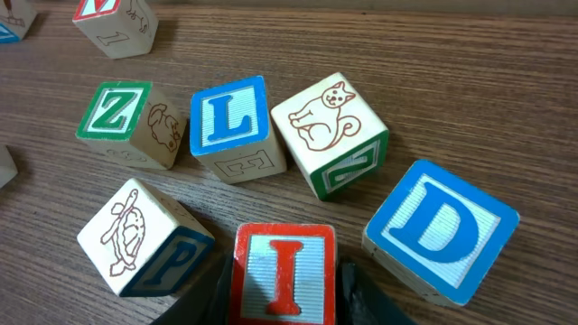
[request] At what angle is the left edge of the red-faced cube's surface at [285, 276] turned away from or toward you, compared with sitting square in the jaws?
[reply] 6 degrees away
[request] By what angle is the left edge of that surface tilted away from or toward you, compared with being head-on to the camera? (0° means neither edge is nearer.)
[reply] 7 degrees away
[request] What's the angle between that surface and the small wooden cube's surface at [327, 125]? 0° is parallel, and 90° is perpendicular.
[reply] 6 degrees
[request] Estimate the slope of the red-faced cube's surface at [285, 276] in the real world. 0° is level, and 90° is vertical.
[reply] 6 degrees
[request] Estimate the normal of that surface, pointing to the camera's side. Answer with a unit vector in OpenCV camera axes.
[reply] x=-0.10, y=-0.40, z=-0.91
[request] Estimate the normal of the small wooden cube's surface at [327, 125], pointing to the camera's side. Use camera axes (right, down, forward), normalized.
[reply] x=-0.21, y=-0.41, z=-0.89
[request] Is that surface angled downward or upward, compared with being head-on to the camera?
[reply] up
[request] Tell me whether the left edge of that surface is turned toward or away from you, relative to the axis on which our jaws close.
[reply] away
